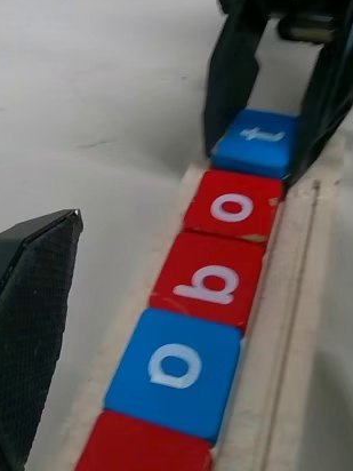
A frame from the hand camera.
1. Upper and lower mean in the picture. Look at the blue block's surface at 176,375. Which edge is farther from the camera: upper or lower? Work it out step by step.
Normal (right, down, forward): [-0.13, -0.66, -0.74]
Result: Upper
